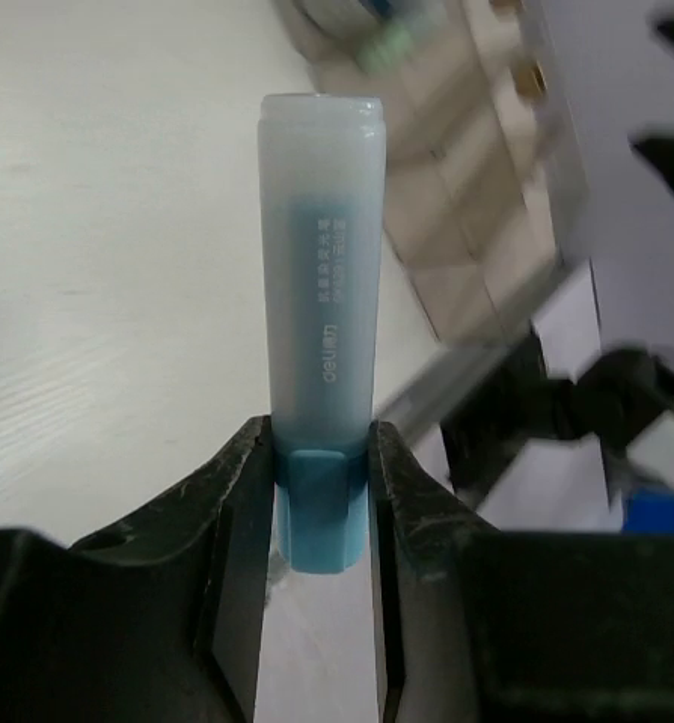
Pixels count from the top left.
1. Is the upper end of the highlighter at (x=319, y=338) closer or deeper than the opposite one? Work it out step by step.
Ends: upper (x=315, y=95); lower (x=324, y=573)
Axis, lower to upper (right, down, forward): x=-0.01, y=-0.90, z=-0.44
Result: Closer
